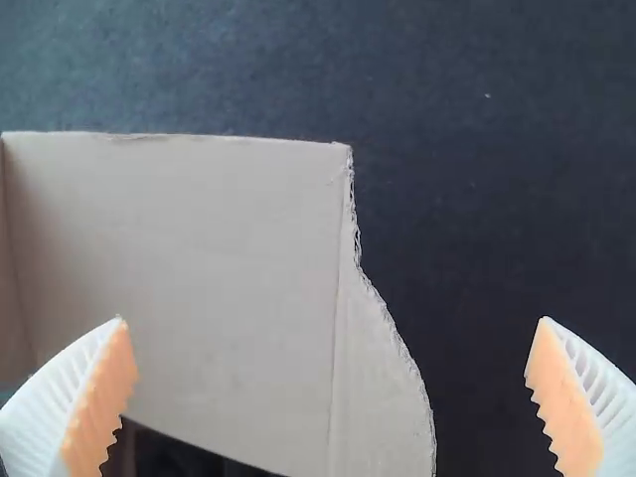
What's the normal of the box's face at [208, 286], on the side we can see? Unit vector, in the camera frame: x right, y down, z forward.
x=-0.29, y=0.21, z=-0.93
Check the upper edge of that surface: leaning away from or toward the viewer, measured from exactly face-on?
toward the viewer
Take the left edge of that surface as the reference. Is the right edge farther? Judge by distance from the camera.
nope
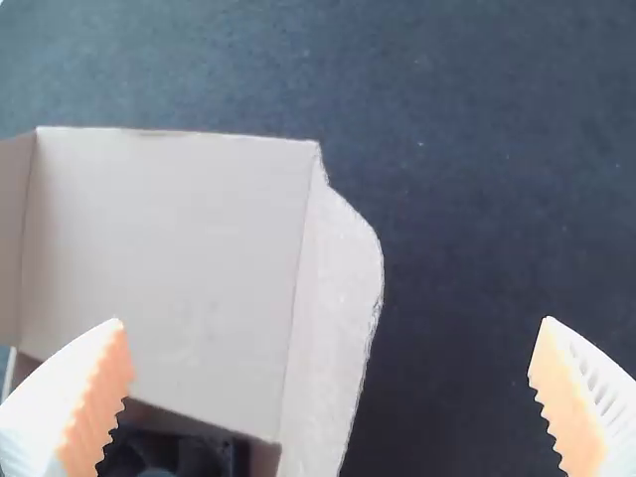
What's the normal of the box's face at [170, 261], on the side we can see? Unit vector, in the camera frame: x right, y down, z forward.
x=-0.20, y=0.01, z=-0.98
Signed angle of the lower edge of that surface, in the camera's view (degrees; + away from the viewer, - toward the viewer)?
3
